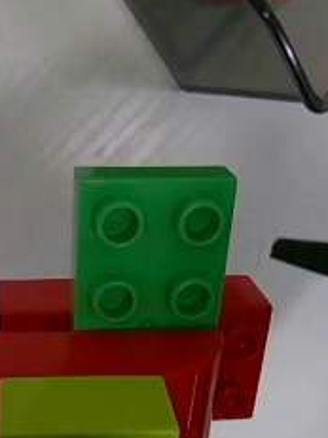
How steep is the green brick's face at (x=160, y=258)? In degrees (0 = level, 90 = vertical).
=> 24 degrees
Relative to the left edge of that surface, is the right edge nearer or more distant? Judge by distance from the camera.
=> More distant
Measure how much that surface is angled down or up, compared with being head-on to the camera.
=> Down by 18 degrees
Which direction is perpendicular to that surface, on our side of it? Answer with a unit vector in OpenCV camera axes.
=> x=0.19, y=0.26, z=-0.95
